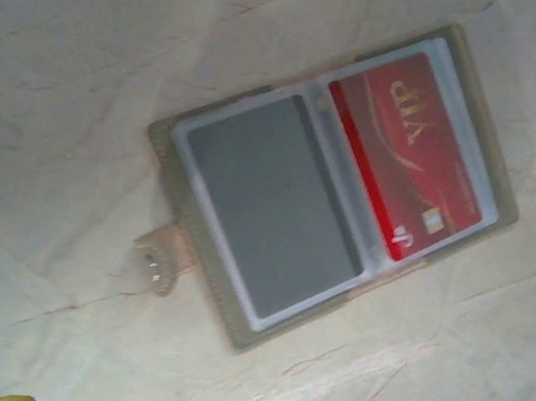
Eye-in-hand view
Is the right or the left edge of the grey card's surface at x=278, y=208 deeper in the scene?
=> Right
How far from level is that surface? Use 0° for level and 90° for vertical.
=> 2°
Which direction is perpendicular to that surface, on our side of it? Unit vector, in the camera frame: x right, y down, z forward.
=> (0.20, -0.02, -0.98)
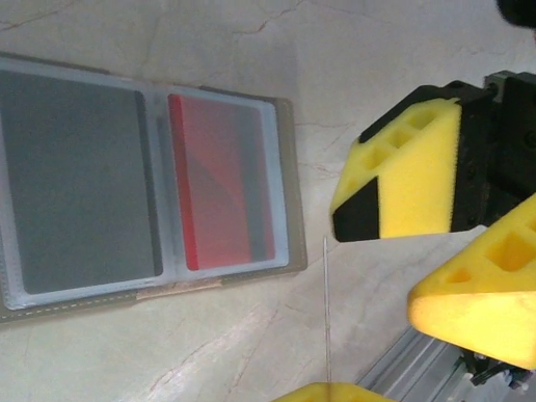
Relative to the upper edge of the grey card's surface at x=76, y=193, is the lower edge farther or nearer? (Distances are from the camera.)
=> Nearer
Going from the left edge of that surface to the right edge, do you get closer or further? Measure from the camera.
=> Further
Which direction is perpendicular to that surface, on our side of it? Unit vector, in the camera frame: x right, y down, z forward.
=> (0.53, -0.14, -0.84)
